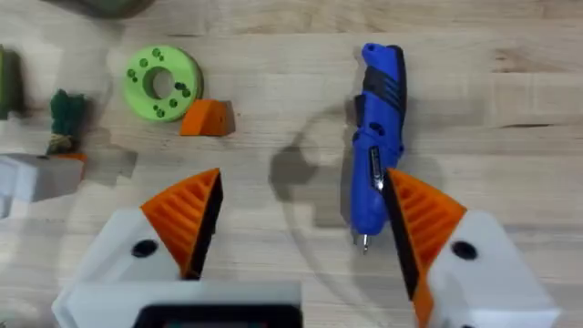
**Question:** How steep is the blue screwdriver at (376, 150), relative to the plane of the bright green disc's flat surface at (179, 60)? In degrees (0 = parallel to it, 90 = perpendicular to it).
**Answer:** 3 degrees.

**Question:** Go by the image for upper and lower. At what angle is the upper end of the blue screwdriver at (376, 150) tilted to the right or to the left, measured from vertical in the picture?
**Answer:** To the right by 9 degrees.

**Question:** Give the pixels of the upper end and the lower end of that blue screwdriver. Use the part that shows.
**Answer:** (392, 44) and (360, 252)

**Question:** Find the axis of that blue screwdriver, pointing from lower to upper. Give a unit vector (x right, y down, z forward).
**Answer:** x=0.15, y=-0.99, z=-0.04

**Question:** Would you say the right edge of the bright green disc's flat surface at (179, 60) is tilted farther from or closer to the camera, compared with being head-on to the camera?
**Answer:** Closer to the camera.

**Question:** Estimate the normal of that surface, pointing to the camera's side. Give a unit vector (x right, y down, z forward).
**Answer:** x=-0.09, y=0.08, z=-0.99

